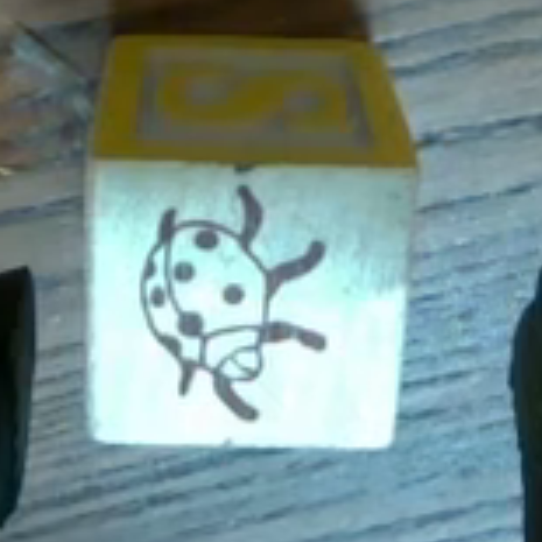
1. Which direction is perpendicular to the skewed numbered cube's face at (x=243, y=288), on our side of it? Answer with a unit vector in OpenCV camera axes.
(0.05, 0.53, -0.85)
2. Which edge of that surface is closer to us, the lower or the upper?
Upper
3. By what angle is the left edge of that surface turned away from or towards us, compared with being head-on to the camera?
Towards by 2°
